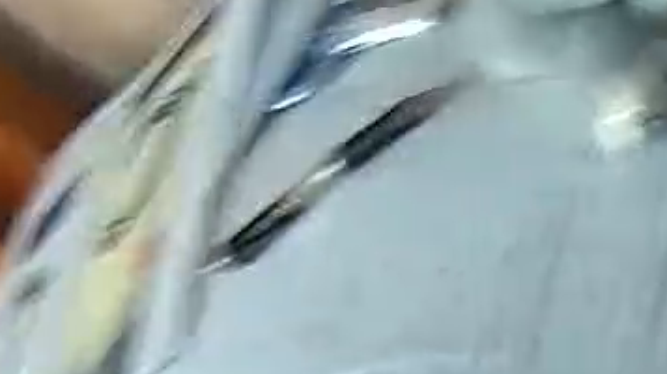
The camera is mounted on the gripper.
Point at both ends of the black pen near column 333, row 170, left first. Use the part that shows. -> column 213, row 270 and column 457, row 77
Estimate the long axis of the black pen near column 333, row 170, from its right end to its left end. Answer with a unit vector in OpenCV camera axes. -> x=-0.63, y=0.45, z=0.63
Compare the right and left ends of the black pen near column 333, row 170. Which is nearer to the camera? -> Right
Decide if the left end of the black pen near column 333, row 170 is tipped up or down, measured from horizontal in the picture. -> Down
